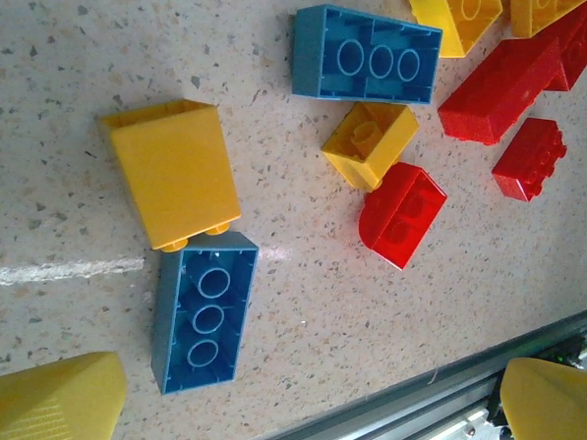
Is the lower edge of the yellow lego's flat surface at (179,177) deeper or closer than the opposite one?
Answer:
deeper
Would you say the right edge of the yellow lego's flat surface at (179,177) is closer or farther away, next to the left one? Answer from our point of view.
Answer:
farther away
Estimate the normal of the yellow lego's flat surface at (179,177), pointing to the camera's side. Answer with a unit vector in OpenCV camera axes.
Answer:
(0.51, 0.31, -0.80)
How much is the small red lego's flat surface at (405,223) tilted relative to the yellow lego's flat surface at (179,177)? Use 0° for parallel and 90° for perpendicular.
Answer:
10 deg
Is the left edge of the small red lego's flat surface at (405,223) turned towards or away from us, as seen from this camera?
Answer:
towards
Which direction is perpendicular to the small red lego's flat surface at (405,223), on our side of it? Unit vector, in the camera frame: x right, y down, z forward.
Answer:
(0.40, 0.22, -0.89)
